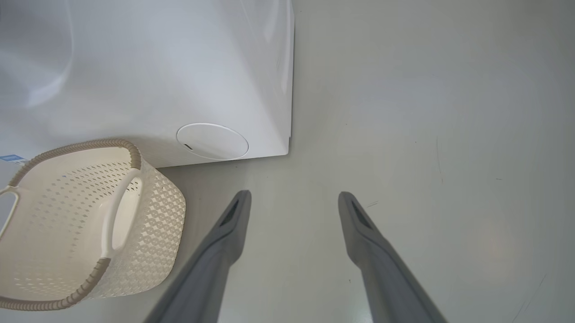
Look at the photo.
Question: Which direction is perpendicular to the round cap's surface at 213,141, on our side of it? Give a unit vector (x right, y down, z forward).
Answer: x=-0.02, y=0.88, z=-0.47

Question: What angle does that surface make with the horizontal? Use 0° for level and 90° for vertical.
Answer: 89 deg

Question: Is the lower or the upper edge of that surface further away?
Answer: lower

